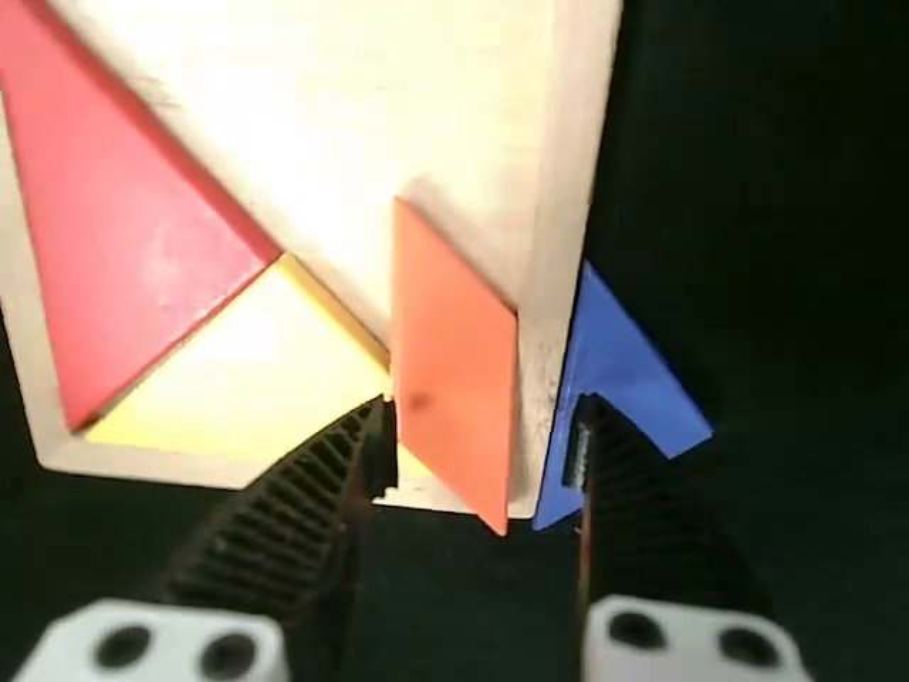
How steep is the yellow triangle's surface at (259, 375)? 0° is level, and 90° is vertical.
1°

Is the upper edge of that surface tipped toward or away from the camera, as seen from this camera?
toward the camera

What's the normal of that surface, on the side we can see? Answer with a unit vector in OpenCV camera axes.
[-0.03, 0.45, -0.89]

